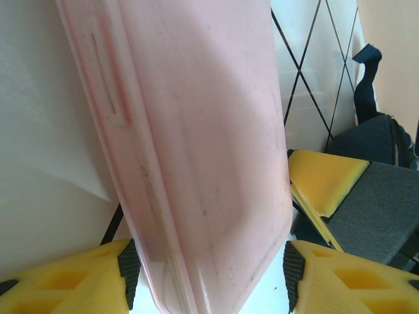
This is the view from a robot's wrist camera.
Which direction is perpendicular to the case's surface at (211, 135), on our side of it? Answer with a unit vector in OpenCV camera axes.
(0.74, 0.03, -0.67)
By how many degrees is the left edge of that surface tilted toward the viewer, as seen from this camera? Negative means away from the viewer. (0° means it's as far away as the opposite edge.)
48
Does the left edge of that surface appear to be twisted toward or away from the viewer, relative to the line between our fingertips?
toward
